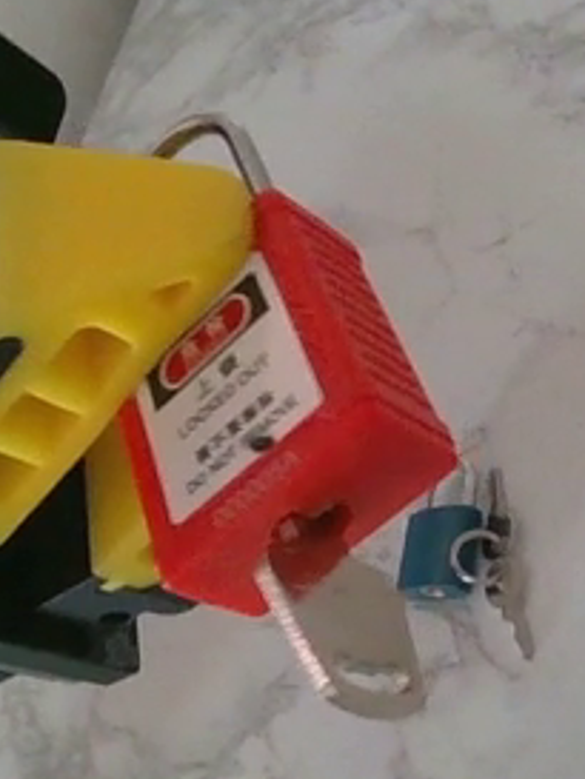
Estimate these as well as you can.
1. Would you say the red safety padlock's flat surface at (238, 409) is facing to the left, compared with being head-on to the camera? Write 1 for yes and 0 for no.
1
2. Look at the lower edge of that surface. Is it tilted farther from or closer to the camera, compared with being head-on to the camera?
Closer.
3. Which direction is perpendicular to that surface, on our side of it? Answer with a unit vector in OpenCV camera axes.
[-0.64, -0.36, -0.68]
